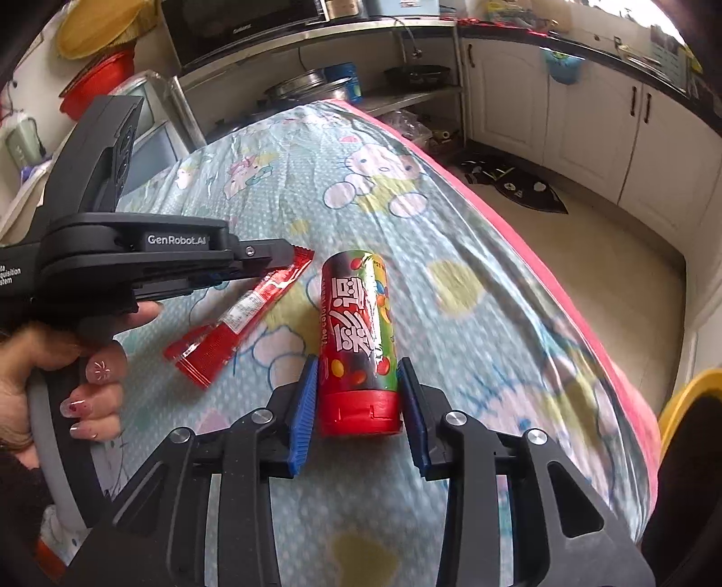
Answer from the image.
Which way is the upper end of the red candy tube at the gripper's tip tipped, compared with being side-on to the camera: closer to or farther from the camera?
Farther.
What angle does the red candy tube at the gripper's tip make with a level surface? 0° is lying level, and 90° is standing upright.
3°.
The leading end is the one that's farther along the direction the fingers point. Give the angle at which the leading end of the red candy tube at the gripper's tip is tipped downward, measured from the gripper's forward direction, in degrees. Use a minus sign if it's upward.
-43
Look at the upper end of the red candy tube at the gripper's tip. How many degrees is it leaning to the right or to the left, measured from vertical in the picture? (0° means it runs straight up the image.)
Left by 1°.
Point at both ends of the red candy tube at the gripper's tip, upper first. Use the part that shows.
x=355, y=250 and x=359, y=437
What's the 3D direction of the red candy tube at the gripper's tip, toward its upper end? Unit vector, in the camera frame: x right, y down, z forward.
[-0.03, -0.84, 0.55]
